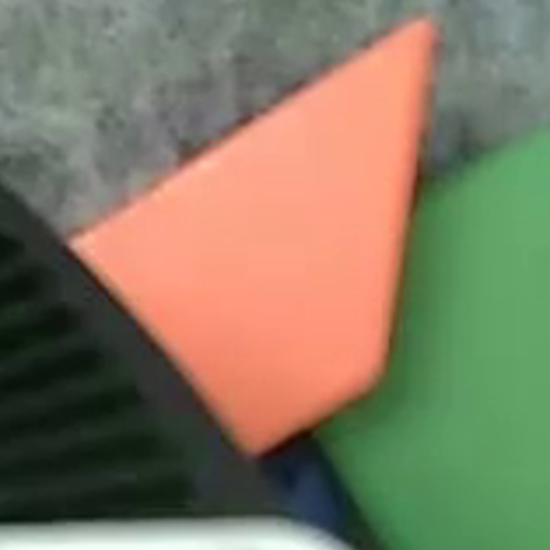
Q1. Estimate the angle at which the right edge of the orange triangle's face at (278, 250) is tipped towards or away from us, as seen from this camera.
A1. 5° towards

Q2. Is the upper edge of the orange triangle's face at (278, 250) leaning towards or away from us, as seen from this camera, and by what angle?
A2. 6° away

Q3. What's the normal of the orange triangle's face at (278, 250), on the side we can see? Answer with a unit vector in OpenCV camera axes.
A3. [-0.08, -0.10, -0.99]

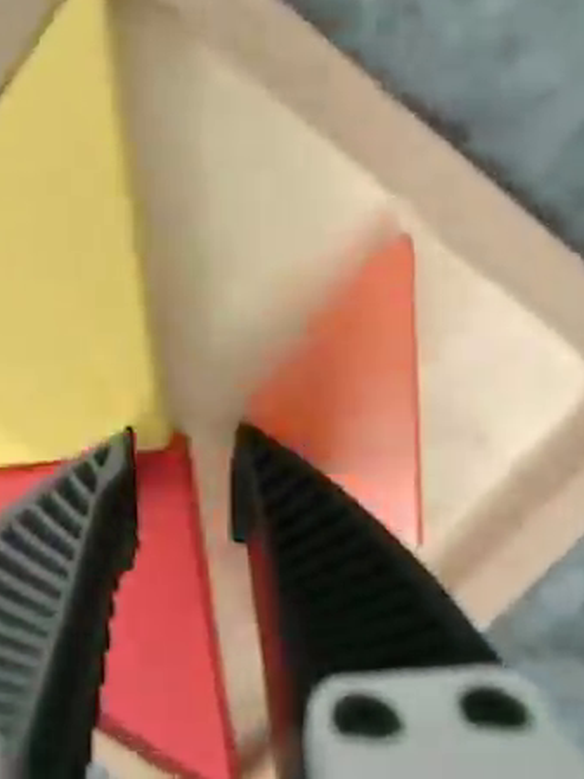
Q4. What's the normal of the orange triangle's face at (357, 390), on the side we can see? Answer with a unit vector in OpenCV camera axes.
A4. [0.00, 0.35, -0.94]

